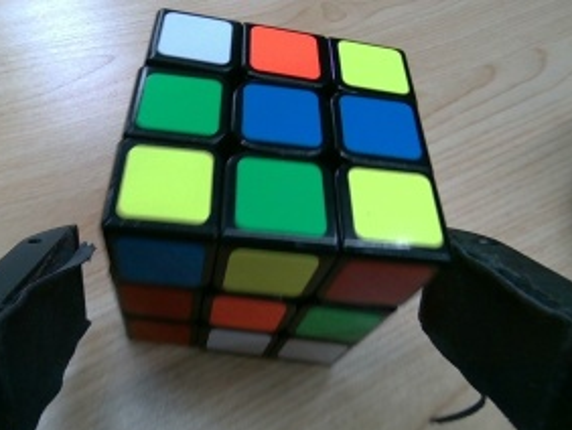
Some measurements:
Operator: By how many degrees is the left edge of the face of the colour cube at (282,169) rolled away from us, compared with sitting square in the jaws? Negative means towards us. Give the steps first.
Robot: Normal (right, down, forward): [0.23, -0.53, -0.82]
Line between the fingertips: [0.99, 0.01, 0.17]
Result: -5
